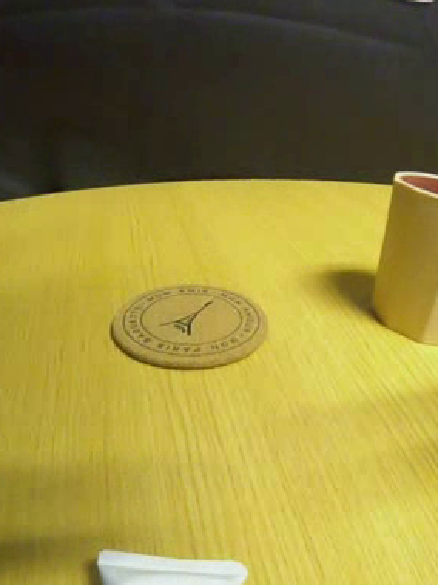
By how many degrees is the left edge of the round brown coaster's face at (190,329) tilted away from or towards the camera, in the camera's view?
4° away
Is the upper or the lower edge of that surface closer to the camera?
lower
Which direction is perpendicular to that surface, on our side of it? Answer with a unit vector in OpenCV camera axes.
[0.00, -0.88, -0.48]
